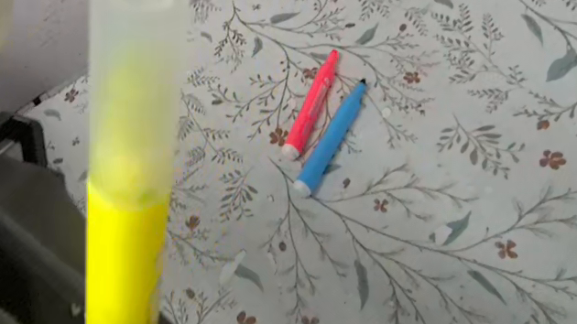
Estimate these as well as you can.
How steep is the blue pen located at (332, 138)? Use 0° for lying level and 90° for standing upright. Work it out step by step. Ends: upper (365, 81); lower (299, 195)
Axis, lower to upper (right, down, forward): [0.48, -0.74, 0.48]
Up: [-0.19, -0.61, -0.77]
Result: 0 degrees
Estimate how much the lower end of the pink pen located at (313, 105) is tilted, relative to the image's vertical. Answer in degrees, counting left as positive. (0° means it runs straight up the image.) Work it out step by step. Ends: lower (289, 160); upper (337, 50)
Result: 24
